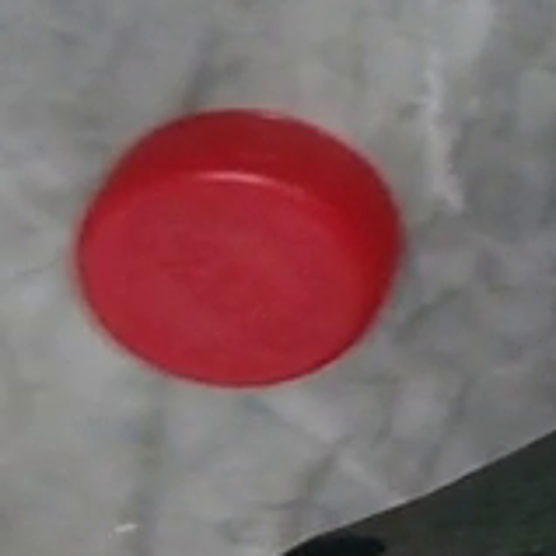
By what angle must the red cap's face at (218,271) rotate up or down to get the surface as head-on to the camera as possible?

Turn it up by 30°.

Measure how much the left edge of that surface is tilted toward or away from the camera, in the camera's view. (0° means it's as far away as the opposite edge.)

Away from the camera by 13°.

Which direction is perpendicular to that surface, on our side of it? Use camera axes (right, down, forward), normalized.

x=-0.17, y=0.49, z=-0.86

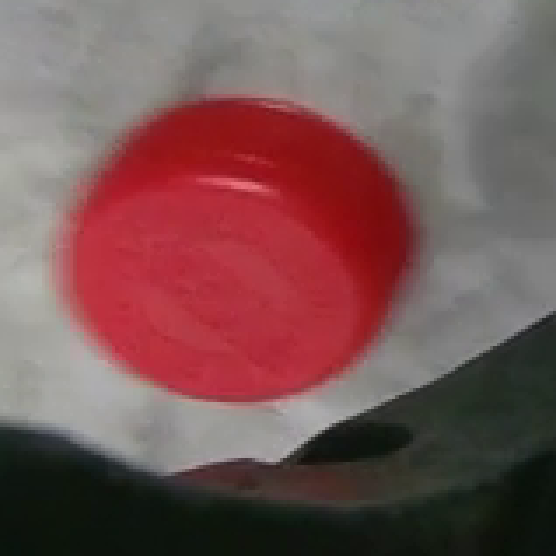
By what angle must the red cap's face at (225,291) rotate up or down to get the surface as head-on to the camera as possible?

Turn it up by 36°.

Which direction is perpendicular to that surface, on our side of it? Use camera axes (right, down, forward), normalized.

x=-0.29, y=0.56, z=-0.78

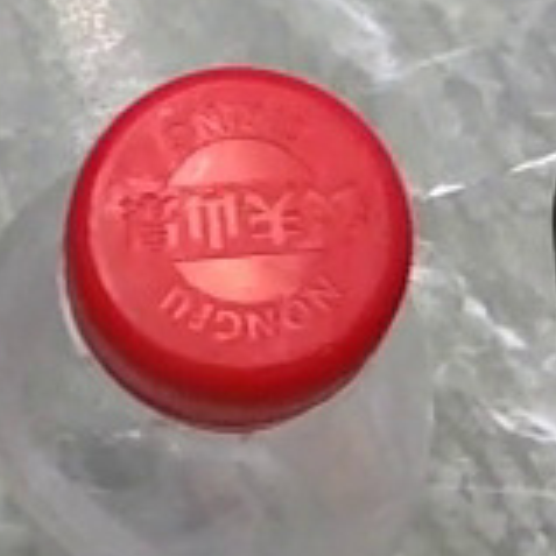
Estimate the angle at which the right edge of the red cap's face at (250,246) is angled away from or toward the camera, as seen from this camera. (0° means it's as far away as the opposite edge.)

Away from the camera by 4°.

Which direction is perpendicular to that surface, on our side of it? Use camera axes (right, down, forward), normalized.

x=0.08, y=-0.24, z=-0.97

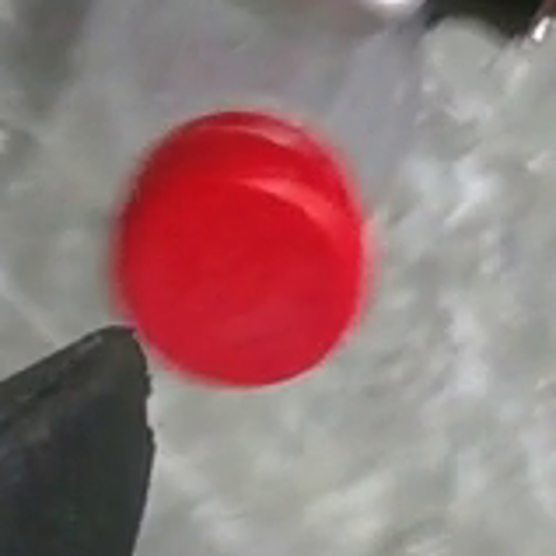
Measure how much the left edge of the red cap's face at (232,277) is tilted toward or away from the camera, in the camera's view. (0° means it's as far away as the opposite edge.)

0°.

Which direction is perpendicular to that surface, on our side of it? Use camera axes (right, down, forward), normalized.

x=0.03, y=0.40, z=-0.92

